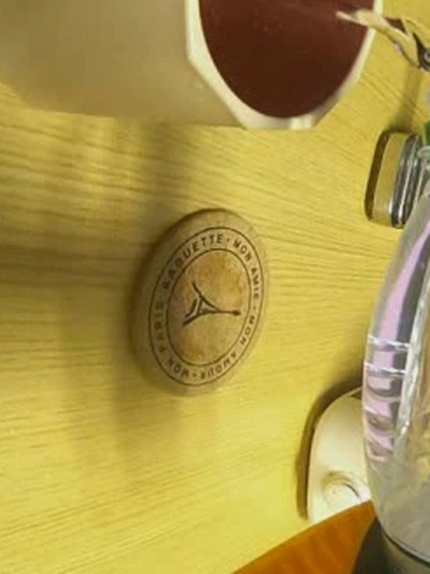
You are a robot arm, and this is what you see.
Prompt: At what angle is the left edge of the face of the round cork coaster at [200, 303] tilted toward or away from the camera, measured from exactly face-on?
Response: 47 degrees toward.

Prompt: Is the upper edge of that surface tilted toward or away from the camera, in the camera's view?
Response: Toward.

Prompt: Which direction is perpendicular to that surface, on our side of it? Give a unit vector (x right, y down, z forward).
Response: (0.74, 0.15, -0.66)

